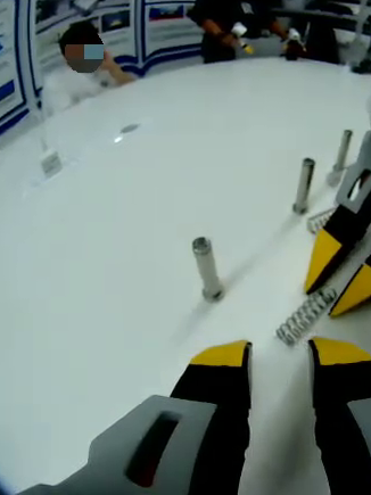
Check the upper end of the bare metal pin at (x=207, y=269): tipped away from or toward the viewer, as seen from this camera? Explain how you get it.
Ends: upper (x=199, y=237); lower (x=216, y=300)
Axis, lower to upper (right, down, forward): x=-0.21, y=-0.64, z=-0.74
Result: Toward
